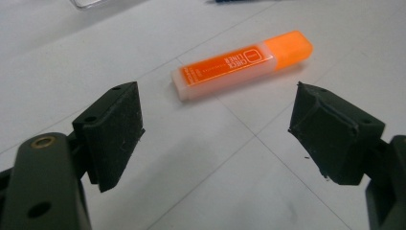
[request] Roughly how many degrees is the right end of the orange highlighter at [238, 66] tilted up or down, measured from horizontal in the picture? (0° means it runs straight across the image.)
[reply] Up by 19°
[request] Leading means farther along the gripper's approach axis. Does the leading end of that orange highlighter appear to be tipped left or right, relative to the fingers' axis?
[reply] Right
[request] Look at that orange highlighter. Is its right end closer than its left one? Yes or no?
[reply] No
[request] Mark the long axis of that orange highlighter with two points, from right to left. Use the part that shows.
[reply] [310, 41] and [175, 87]
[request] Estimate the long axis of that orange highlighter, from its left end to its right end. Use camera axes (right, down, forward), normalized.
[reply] [0.91, -0.35, 0.21]
